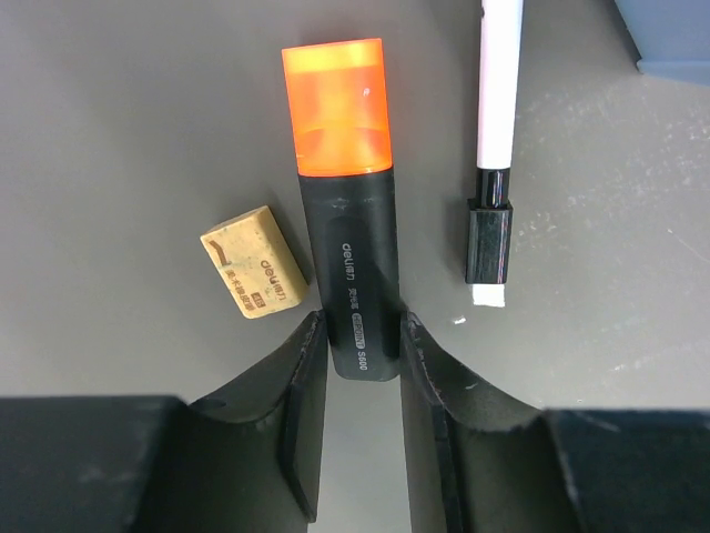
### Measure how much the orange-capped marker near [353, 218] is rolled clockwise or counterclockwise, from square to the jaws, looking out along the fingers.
CCW by 5°.

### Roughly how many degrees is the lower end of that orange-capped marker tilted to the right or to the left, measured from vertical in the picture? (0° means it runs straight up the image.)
Right by 6°.

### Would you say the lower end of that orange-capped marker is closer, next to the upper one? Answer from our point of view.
No.

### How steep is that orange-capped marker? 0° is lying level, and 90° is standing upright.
3°.

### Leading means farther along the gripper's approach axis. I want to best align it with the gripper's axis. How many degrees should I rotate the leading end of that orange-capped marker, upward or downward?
Turn it down by 68°.

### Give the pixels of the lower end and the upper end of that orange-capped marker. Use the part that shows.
[370, 381] and [334, 42]

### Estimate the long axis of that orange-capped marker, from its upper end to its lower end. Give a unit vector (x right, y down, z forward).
[0.09, 0.89, 0.45]

